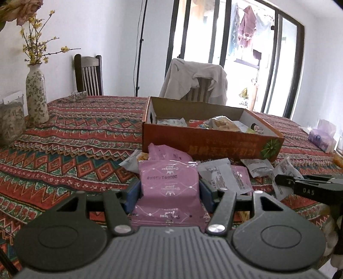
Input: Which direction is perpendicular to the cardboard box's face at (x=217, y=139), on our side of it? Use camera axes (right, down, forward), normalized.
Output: x=0.07, y=0.51, z=-0.86
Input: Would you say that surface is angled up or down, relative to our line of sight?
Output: down
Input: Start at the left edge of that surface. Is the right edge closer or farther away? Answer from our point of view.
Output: farther away
